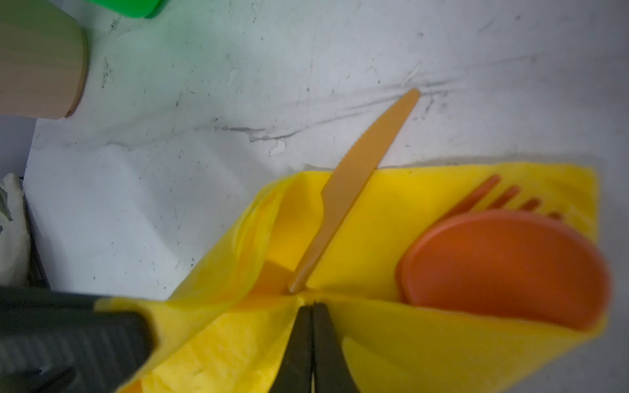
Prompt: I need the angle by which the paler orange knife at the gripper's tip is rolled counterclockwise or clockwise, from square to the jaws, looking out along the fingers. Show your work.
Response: Ends: upper (406, 83); lower (289, 292)
Axis, lower to upper (right, down, forward): x=0.49, y=-0.86, z=-0.14
Fingers: x=-0.03, y=-0.47, z=0.88
Result: 31° clockwise

